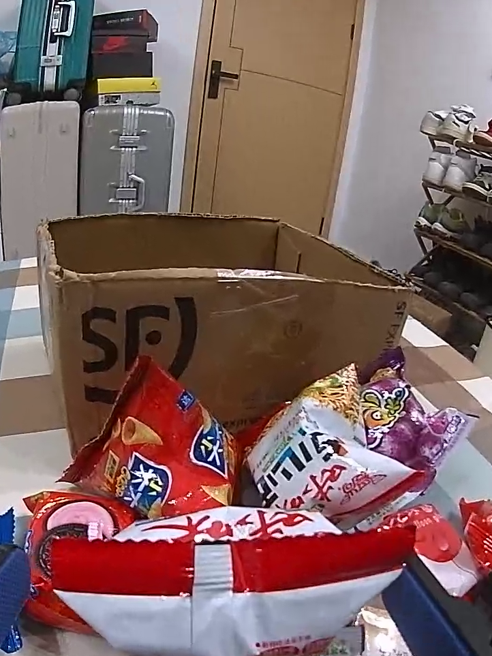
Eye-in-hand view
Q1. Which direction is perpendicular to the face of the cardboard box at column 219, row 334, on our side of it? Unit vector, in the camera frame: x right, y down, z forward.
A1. (0.40, 0.44, -0.80)

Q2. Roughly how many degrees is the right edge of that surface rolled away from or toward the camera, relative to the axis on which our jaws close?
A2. 19 degrees away

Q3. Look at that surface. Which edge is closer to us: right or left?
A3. left

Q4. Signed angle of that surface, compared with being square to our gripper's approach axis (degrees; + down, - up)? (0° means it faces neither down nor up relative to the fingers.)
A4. 25

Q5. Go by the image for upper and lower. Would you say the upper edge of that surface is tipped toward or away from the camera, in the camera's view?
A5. toward

